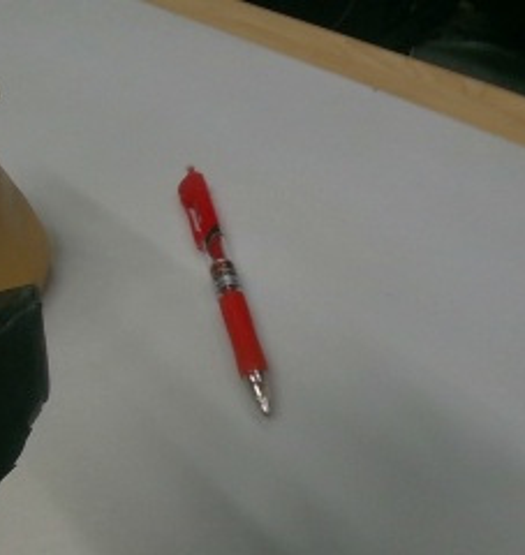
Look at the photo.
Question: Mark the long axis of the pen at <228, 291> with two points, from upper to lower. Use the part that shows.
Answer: <186, 168> and <269, 414>

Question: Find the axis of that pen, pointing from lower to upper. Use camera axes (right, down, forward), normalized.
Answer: x=-0.29, y=-0.71, z=0.65

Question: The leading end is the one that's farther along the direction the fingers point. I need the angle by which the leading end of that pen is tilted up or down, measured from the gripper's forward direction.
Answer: 29° up.

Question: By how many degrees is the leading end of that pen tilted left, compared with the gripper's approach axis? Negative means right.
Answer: 17

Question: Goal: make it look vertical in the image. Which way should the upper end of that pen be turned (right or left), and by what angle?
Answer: Turn it 19° right.

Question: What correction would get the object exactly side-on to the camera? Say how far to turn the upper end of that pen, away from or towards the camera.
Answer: Turn it 43° towards the camera.

